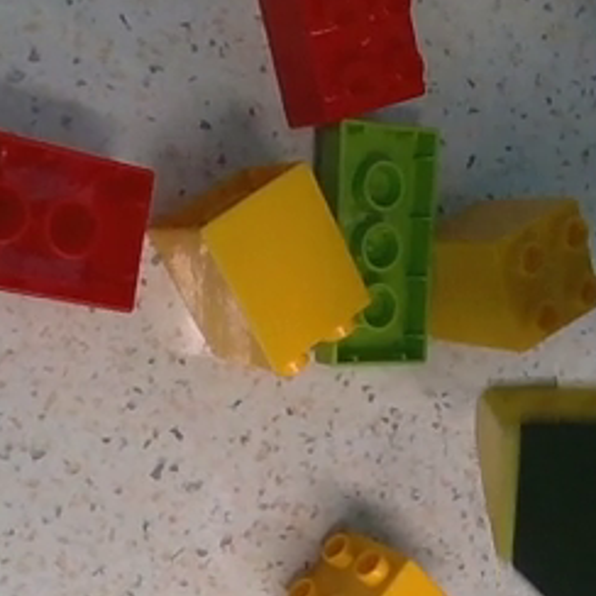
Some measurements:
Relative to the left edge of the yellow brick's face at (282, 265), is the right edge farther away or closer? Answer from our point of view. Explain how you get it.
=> Normal (right, down, forward): [0.50, 0.04, -0.86]
Result: Farther away.
